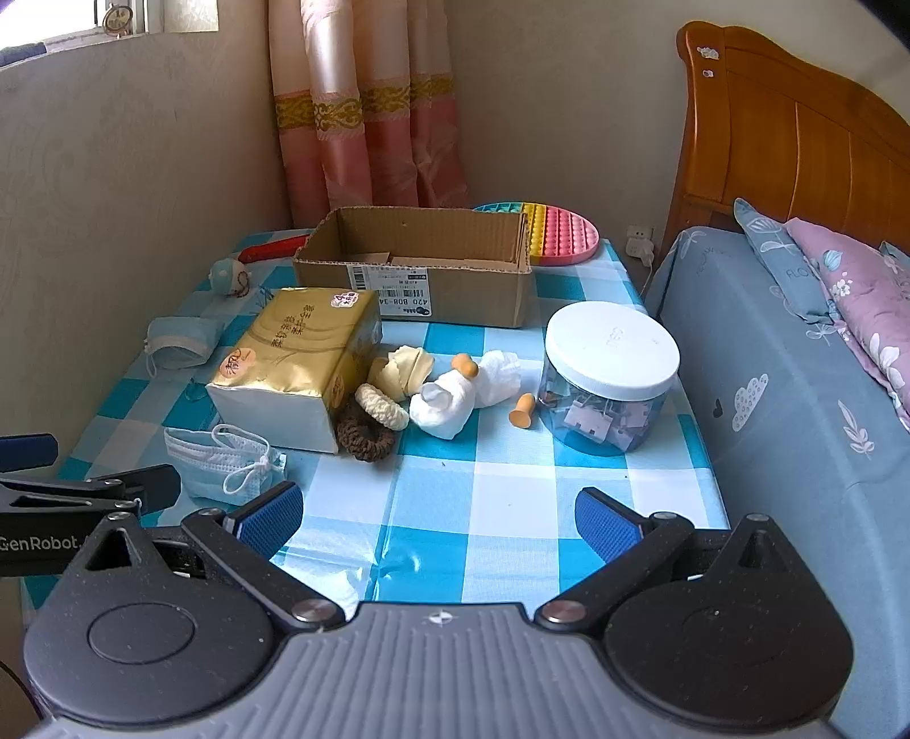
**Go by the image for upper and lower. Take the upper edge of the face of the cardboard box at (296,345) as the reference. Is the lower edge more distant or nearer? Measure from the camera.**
nearer

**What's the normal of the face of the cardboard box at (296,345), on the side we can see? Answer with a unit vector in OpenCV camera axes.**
x=0.02, y=-0.74, z=-0.67

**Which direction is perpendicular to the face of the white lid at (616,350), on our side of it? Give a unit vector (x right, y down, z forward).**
x=-0.03, y=-0.74, z=-0.68

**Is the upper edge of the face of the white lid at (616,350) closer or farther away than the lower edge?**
farther away

